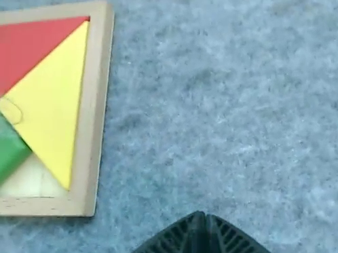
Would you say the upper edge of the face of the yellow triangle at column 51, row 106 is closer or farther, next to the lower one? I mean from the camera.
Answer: farther
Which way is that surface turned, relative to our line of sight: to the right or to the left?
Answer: left
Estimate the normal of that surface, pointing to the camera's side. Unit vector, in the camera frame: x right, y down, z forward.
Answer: (-0.28, -0.33, -0.90)
